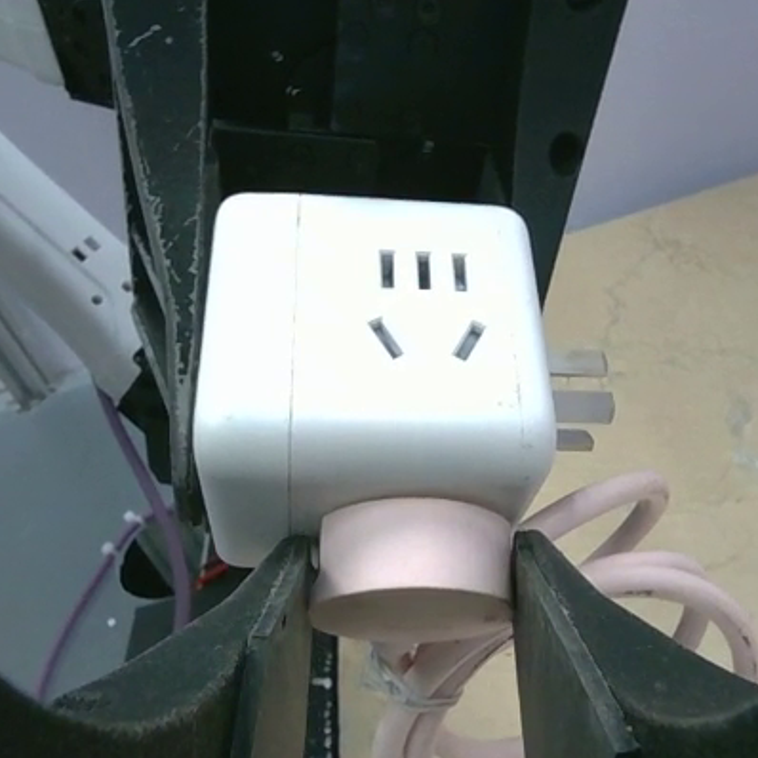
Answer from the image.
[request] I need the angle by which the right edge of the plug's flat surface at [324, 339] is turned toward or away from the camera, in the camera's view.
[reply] Away from the camera by 3 deg.
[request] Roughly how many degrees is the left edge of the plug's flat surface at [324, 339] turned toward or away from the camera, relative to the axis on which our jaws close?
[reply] Toward the camera by 9 deg.
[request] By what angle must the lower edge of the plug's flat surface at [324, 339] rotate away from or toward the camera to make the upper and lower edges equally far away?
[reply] Turn it away from the camera by 29 deg.
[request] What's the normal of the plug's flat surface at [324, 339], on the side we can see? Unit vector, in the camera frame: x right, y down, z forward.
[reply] (0.10, -0.44, -0.89)
